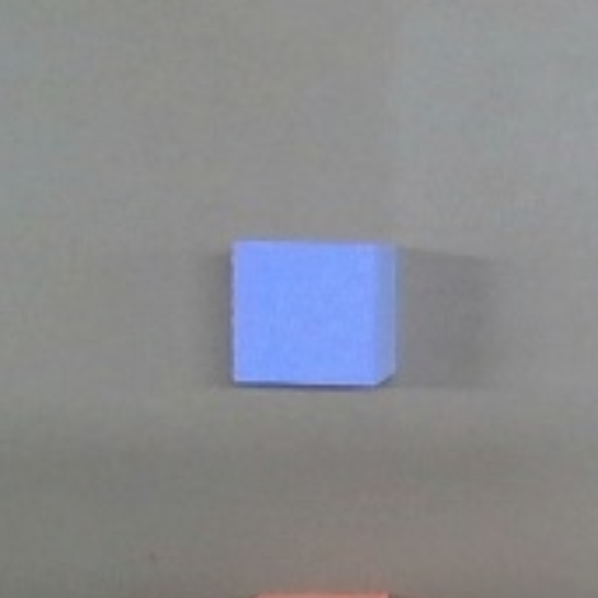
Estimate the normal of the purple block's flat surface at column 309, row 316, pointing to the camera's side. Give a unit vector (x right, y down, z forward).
x=-0.24, y=0.07, z=-0.97
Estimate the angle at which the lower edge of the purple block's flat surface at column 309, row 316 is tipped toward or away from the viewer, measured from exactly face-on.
away from the viewer by 5°
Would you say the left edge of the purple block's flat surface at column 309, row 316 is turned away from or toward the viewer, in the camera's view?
away from the viewer
